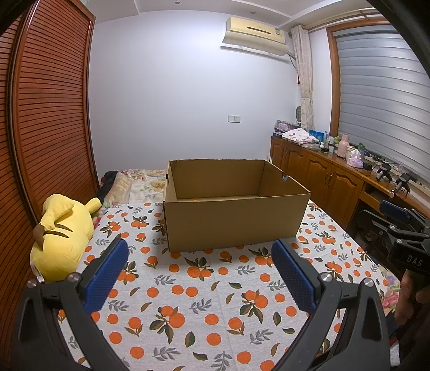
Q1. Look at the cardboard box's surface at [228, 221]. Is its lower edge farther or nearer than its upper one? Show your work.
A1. Normal (right, down, forward): [0.21, 0.47, -0.86]
Result: farther

